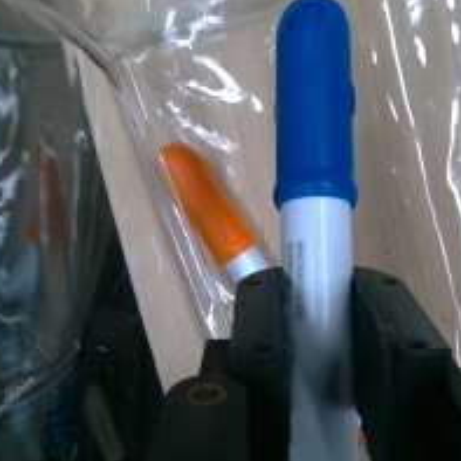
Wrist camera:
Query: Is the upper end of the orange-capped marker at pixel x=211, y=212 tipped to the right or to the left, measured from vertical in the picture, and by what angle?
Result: 32 degrees left.
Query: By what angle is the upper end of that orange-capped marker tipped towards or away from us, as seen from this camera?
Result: 6 degrees away.
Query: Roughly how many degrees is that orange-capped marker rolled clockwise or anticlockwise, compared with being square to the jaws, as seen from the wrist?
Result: 33 degrees anticlockwise.
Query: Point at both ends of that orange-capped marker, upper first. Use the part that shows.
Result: x=169, y=145 and x=251, y=277
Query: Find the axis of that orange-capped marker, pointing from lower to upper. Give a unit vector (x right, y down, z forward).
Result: [-0.52, -0.85, 0.05]
